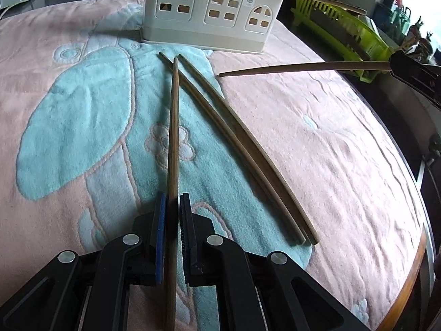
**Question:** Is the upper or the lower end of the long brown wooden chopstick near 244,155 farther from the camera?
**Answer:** the upper end

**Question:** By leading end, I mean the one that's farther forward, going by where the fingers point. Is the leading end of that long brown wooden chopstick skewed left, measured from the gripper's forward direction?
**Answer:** yes

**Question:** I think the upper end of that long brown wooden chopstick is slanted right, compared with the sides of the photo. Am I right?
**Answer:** no

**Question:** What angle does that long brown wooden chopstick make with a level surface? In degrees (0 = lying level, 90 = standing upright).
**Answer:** 0 degrees

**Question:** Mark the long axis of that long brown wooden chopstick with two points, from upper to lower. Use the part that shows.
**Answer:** 176,72 and 304,243

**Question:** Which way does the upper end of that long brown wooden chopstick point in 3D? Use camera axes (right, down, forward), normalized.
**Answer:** (-0.55, -0.79, 0.29)

